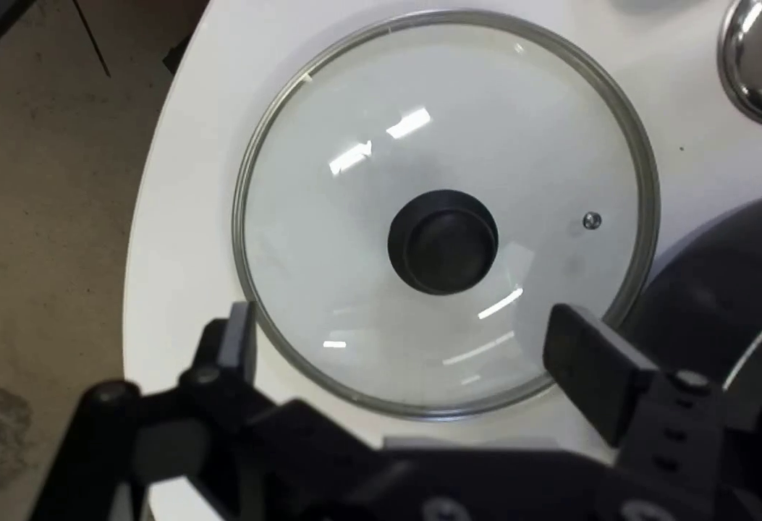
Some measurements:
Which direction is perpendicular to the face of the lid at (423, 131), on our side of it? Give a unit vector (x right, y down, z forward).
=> [0.04, 0.26, -0.97]
